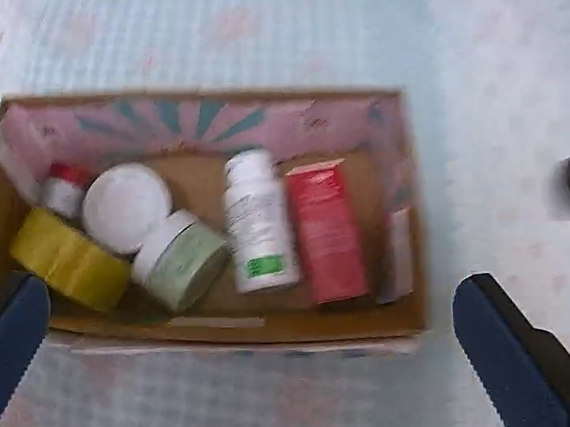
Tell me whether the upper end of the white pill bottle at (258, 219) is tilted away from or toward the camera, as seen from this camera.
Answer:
Away
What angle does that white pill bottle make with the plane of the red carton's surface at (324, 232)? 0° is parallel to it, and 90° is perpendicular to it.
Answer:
0°
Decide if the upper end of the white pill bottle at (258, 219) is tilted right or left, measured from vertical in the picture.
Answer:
Left
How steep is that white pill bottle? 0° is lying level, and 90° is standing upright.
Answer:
2°
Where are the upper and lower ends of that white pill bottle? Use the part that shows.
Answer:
(247, 150) and (269, 289)
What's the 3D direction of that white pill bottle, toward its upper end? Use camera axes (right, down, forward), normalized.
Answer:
x=-0.17, y=-0.95, z=0.26
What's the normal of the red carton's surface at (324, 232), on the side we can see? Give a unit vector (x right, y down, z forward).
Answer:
x=-0.03, y=-0.26, z=-0.97
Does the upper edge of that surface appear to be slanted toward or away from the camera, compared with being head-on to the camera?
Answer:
Away
